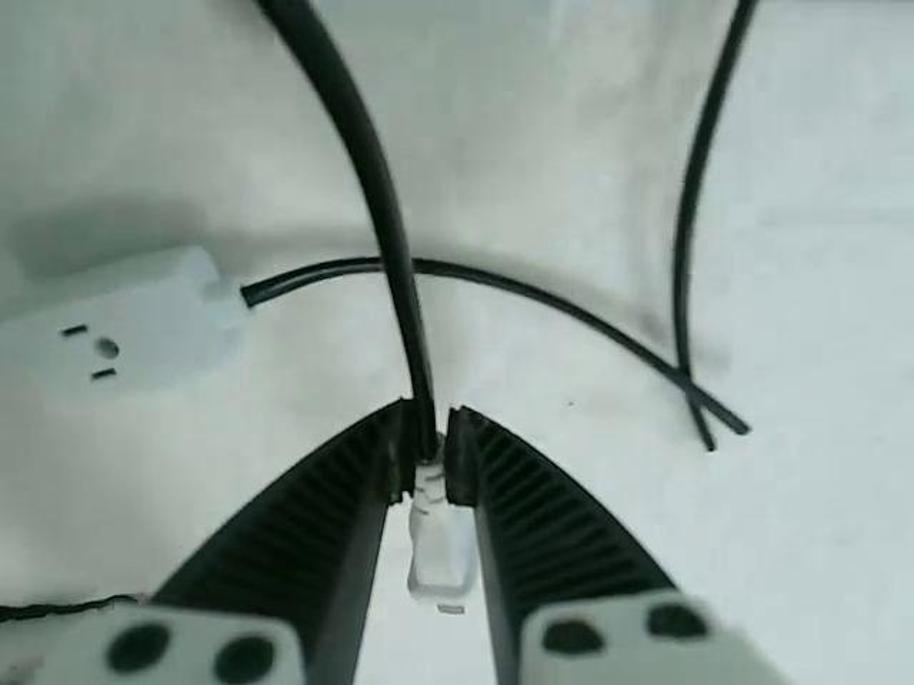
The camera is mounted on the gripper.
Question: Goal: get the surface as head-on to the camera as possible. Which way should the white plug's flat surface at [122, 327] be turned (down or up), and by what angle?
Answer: turn it up by 27 deg

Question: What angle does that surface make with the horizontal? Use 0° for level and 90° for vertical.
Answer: 3 deg

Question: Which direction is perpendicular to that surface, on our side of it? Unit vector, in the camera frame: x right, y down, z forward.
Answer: x=-0.01, y=0.43, z=-0.90

